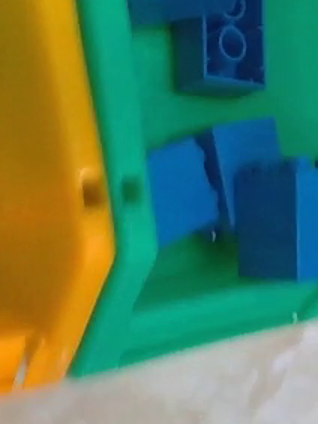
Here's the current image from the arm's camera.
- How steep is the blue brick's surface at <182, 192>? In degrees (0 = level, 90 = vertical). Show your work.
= Normal (right, down, forward): (0.54, -0.09, -0.84)
Up: (0.52, -0.08, -0.85)
Result: 2 degrees
